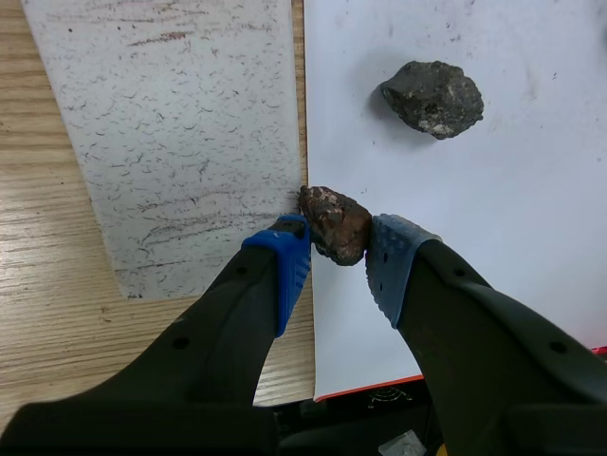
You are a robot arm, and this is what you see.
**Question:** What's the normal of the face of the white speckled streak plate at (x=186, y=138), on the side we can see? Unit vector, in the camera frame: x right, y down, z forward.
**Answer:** [0.17, 0.43, -0.89]

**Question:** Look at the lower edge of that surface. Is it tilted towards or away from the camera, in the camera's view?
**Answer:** away

